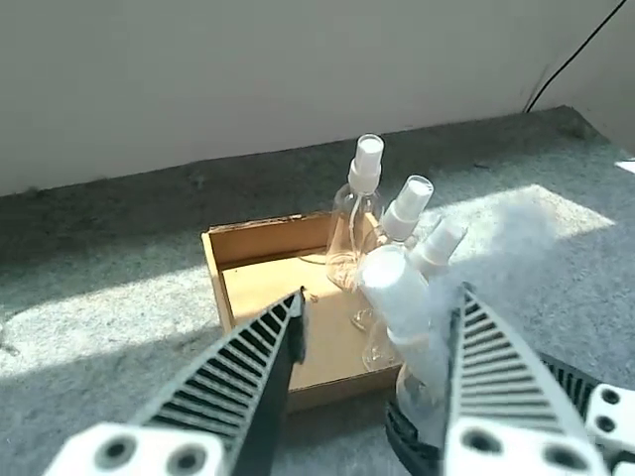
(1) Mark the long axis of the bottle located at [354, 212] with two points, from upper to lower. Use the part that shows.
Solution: [374, 135] and [334, 287]
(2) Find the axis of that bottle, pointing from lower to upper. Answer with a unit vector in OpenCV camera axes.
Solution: [0.12, -0.66, -0.74]
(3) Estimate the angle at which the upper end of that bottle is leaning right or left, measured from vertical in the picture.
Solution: 15 deg right
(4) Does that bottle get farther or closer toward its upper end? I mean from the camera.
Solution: Closer
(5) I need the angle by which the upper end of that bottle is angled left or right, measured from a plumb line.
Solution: 2 deg right
